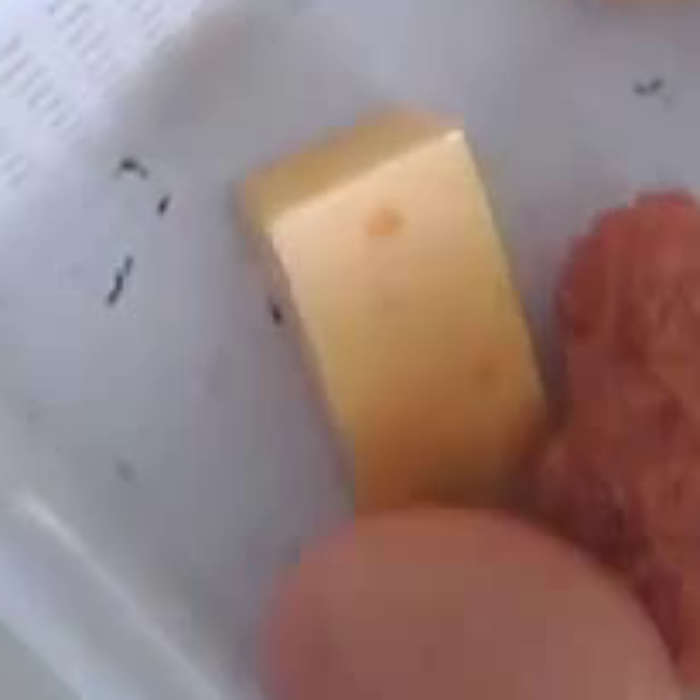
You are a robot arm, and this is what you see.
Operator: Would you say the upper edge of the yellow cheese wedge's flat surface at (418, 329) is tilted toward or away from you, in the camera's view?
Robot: toward me
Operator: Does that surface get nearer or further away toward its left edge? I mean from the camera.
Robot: nearer
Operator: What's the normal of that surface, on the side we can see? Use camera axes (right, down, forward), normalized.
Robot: x=0.25, y=0.43, z=-0.86
